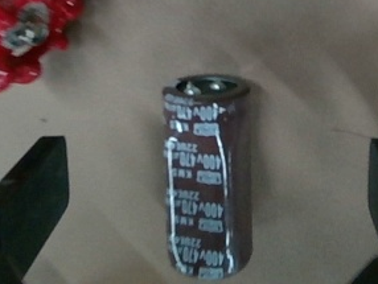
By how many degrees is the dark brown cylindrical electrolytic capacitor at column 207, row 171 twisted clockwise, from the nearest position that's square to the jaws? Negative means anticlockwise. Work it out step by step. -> Ends: upper column 204, row 75; lower column 212, row 279
Axis, lower to upper (right, down, forward): [-0.06, -0.93, -0.37]
Fingers: [0.11, -0.39, 0.91]
Result: -1
